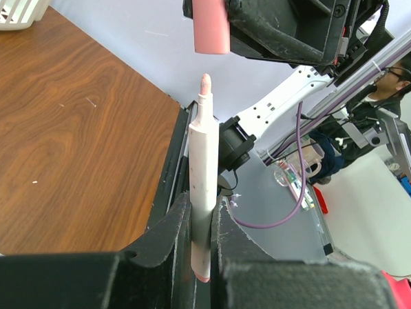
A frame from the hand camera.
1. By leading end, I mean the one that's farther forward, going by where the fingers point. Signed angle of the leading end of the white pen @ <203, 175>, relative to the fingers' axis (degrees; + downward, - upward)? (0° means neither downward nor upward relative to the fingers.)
-66
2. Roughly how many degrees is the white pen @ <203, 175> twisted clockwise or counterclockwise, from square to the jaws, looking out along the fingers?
3 deg CW
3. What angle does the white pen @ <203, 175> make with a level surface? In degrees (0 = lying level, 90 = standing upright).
50 deg
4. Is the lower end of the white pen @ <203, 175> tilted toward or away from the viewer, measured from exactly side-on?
away
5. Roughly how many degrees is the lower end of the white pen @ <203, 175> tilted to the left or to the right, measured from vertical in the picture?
2 deg left
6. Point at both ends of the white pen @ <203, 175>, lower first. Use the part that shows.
<199, 281> and <207, 74>
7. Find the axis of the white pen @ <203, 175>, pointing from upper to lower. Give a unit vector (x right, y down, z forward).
(-0.04, 0.92, 0.40)
